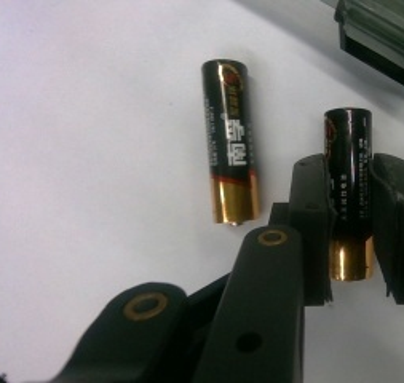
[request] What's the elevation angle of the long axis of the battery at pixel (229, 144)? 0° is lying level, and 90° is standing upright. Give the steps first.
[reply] Ends: lower (236, 224); upper (223, 59)
Axis, upper to lower (right, down, forward): (0.08, 1.00, 0.03)
Up: (-0.45, 0.04, -0.89)
Result: 1°
